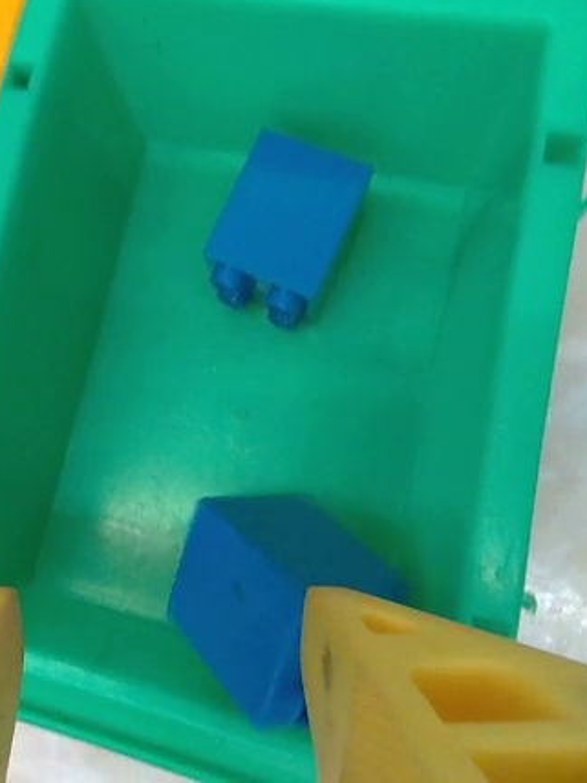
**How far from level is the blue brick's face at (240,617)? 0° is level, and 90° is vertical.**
46 degrees

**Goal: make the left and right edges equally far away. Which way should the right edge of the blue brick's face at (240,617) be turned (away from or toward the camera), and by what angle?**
turn it 49 degrees away from the camera

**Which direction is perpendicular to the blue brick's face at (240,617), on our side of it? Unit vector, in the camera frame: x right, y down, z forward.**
x=-0.70, y=-0.22, z=-0.68

